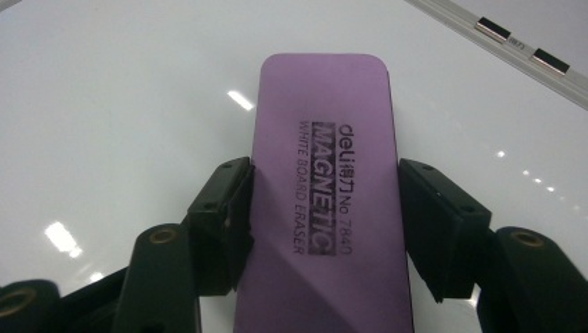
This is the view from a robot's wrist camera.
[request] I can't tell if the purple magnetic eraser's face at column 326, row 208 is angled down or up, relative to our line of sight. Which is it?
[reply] Up.
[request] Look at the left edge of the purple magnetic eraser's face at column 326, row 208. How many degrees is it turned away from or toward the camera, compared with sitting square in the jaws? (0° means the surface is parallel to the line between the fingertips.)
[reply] Away by 2°.
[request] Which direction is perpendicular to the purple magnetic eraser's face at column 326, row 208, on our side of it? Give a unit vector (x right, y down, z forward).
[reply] [-0.03, -0.35, -0.94]
